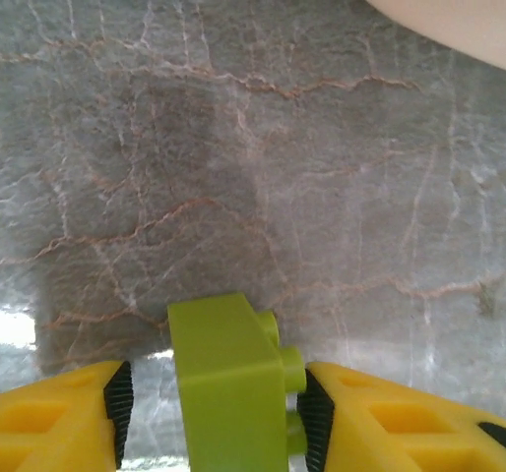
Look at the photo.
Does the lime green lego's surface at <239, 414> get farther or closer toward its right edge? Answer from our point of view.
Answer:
Farther.
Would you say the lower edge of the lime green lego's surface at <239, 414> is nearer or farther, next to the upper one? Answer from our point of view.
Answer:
Farther.
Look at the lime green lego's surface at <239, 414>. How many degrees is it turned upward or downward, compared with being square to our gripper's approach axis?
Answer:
Up by 11 deg.
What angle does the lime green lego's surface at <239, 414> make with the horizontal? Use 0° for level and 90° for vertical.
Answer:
1 deg.
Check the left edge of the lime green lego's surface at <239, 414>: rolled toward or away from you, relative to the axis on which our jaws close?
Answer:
Toward.
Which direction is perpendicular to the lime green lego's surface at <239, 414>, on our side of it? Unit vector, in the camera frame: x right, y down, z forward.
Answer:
(0.25, 0.25, -0.94)
